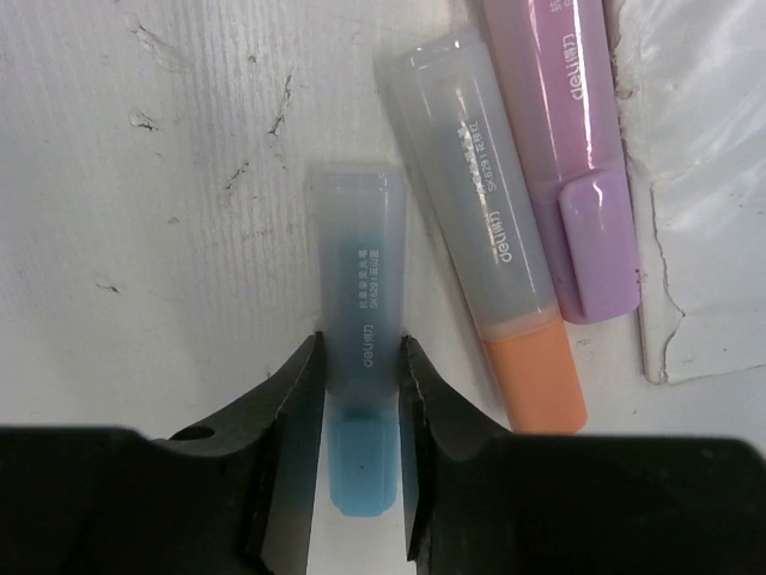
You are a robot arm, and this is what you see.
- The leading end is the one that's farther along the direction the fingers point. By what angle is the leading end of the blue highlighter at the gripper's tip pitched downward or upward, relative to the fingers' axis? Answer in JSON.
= {"direction": "up", "degrees": 56}
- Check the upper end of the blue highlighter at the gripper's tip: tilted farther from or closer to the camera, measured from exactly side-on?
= Closer.
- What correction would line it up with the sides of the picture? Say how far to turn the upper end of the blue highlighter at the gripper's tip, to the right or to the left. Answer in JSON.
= {"turn": "none", "degrees": 0}
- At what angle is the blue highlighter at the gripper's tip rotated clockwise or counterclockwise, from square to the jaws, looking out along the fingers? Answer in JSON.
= {"direction": "CW", "degrees": 1}
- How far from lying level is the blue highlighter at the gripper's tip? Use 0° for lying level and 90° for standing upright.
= 9°.
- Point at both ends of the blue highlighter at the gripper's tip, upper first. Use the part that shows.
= 364,166 and 362,517
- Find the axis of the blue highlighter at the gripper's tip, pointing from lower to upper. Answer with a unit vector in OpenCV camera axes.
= x=0.02, y=-0.96, z=-0.27
